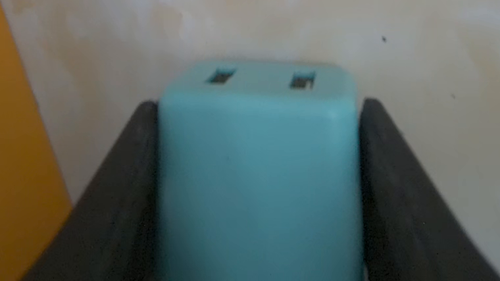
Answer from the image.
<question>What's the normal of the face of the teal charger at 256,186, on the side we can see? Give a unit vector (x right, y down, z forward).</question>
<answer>(-0.18, 0.34, -0.92)</answer>
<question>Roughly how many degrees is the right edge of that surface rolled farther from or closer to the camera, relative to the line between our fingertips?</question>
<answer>9° closer</answer>
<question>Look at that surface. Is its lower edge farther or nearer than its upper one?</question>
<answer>Farther</answer>
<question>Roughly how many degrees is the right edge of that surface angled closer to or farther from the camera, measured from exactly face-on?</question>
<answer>11° closer</answer>
